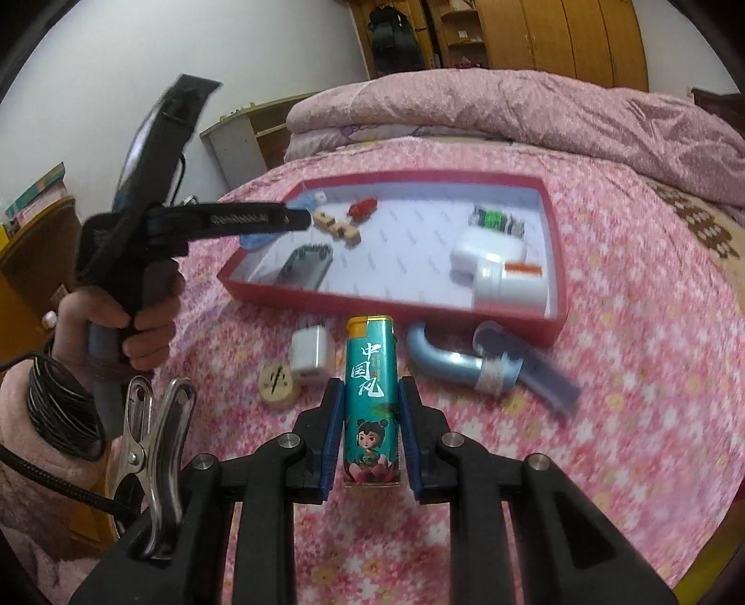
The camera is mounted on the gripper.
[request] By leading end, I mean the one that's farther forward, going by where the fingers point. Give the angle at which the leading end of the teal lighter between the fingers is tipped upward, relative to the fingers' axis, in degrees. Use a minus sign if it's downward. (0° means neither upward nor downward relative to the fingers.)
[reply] 41
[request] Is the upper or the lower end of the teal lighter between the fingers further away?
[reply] The upper end.
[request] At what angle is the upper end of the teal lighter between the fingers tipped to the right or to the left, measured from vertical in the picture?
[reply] 0°.
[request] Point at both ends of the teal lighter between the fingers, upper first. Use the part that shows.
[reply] (x=371, y=315) and (x=371, y=484)
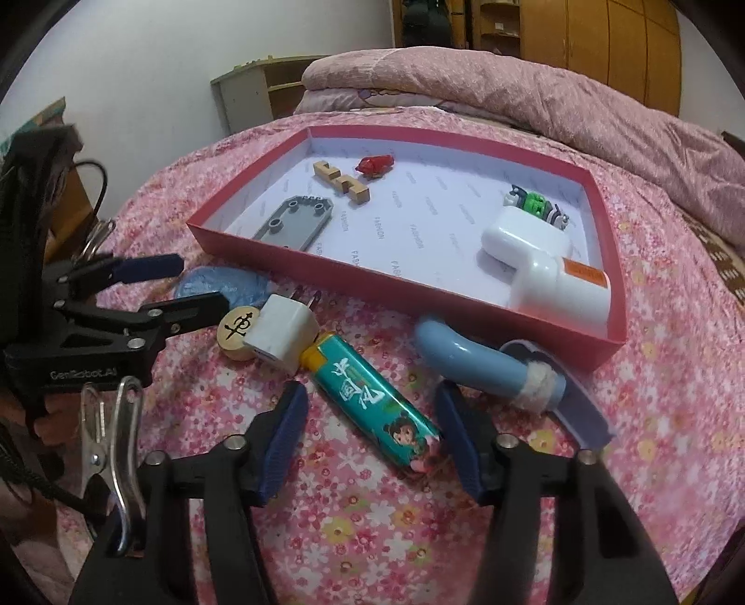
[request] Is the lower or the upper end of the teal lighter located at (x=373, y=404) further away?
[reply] The upper end.
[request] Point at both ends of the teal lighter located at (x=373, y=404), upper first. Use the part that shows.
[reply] (x=315, y=338) and (x=433, y=466)
